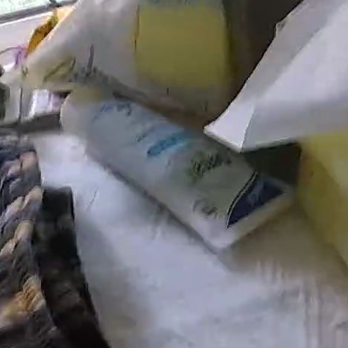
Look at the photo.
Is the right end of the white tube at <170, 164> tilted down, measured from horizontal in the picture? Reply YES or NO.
YES
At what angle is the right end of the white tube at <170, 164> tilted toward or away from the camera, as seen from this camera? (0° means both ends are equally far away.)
Toward by 31 degrees
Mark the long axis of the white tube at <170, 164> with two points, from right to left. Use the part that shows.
<270, 234> and <64, 104>
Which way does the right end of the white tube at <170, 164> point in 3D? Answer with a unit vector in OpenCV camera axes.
[0.74, 0.48, -0.47]
